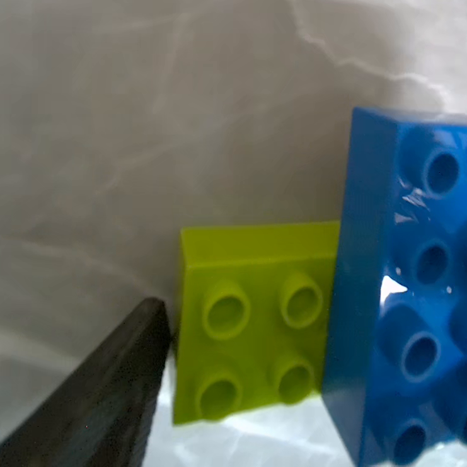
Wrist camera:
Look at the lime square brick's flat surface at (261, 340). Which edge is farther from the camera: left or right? Right
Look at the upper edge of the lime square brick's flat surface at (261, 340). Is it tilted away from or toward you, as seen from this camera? Toward
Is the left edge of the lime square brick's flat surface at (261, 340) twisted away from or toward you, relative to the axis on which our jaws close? Toward
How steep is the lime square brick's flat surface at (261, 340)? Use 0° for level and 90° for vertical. 5 deg
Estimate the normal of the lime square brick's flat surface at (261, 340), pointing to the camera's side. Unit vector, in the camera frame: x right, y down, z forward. (0.15, 0.30, -0.94)
